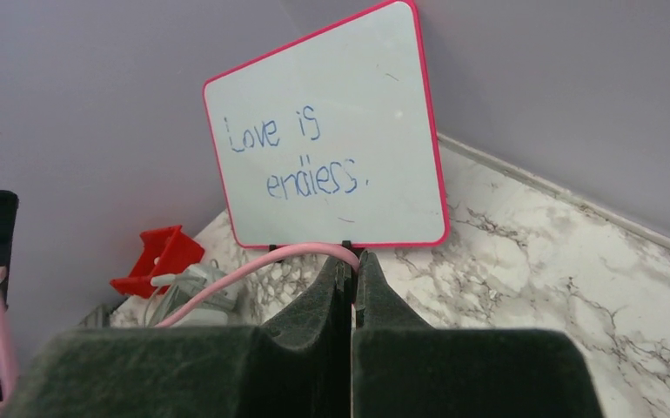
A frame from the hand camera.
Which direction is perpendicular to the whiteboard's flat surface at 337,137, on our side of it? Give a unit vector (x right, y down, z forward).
x=-0.61, y=0.21, z=-0.76
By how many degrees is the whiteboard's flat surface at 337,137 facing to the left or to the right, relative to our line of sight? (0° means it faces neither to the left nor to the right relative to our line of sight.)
37° to the left
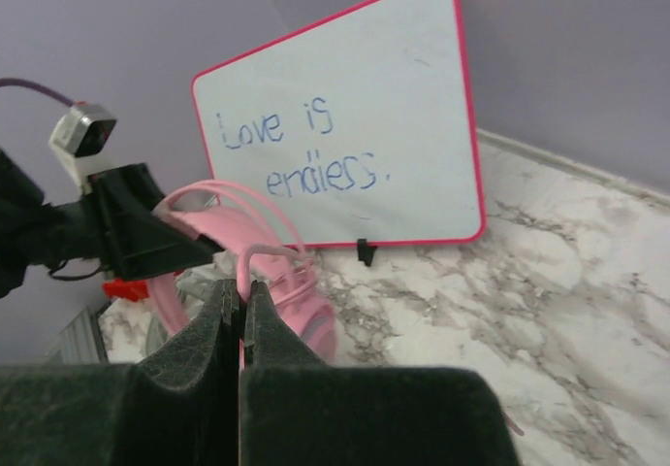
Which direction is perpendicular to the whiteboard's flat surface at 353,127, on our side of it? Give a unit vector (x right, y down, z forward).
x=-0.48, y=0.29, z=-0.83
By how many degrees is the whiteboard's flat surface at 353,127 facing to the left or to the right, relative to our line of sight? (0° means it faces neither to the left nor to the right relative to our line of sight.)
26° to the left
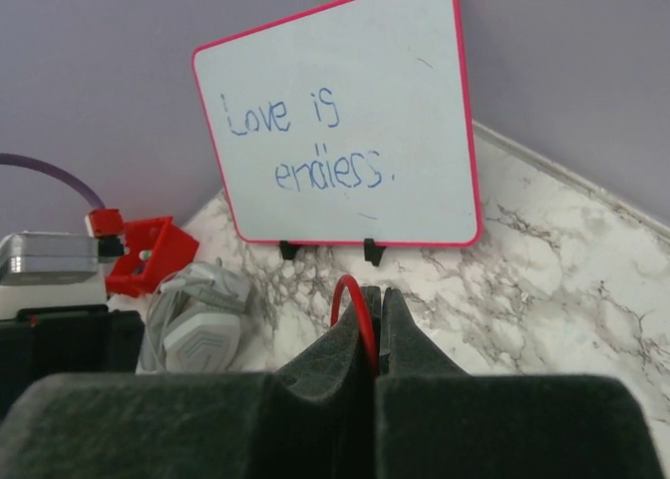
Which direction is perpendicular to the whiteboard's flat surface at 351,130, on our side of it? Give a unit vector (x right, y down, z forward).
x=-0.58, y=0.33, z=-0.75
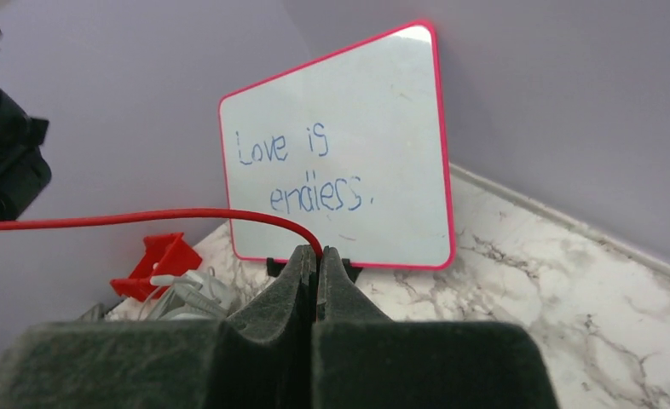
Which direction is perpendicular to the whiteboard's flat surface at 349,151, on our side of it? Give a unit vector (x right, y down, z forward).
x=-0.60, y=0.09, z=-0.79
